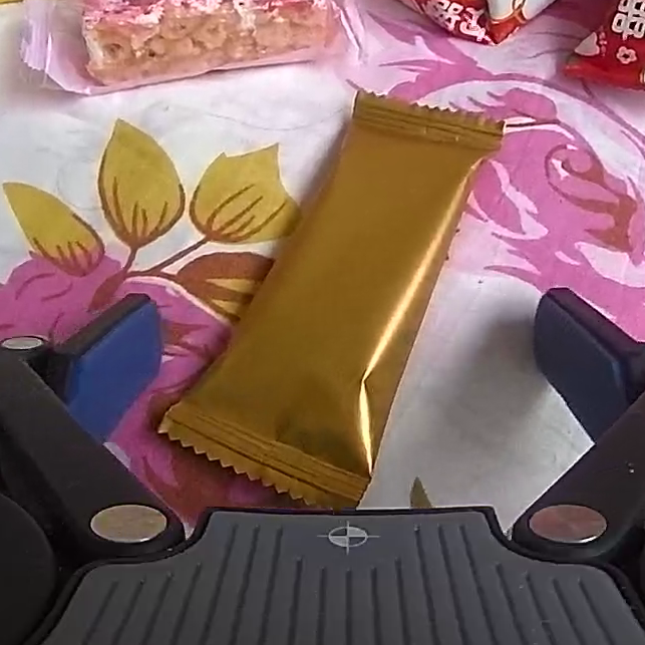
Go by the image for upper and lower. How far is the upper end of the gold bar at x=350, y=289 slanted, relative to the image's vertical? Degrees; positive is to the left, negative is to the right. -23
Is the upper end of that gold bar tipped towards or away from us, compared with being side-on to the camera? away from us
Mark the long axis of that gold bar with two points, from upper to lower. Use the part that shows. x=432, y=87 and x=264, y=489
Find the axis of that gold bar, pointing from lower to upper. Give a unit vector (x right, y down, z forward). (0.35, -0.82, 0.45)
